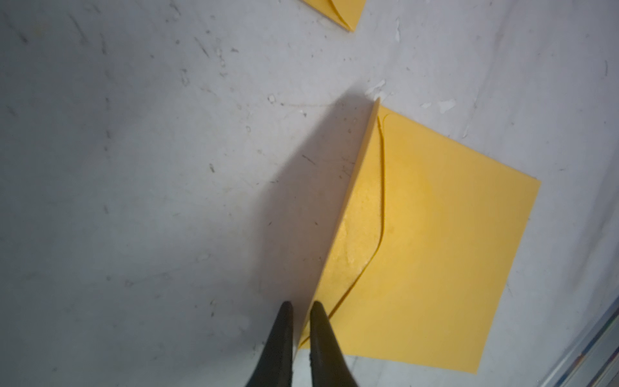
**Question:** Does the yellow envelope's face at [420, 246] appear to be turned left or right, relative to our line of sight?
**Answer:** Right.

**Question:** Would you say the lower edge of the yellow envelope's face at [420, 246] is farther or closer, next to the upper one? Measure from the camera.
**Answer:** Farther.

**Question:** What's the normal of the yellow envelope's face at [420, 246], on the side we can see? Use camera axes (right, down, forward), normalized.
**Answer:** (0.25, 0.14, -0.96)

